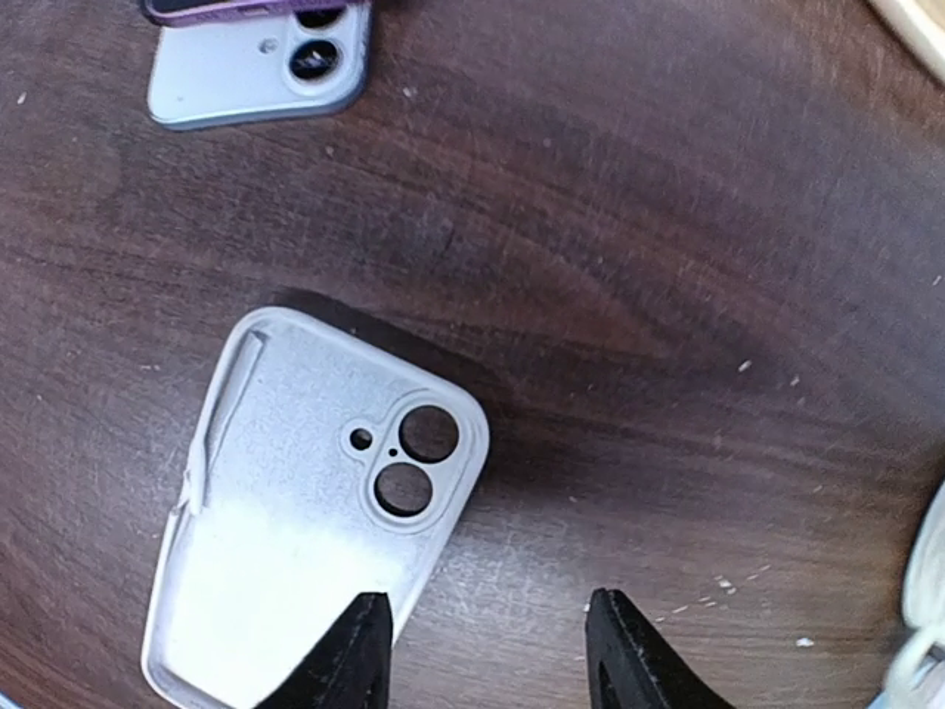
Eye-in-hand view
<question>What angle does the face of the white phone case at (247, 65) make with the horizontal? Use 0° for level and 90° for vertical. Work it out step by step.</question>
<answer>Normal (right, down, forward): x=0.00, y=0.11, z=-0.99
Up: x=0.04, y=0.06, z=-1.00
Result: 3°.</answer>
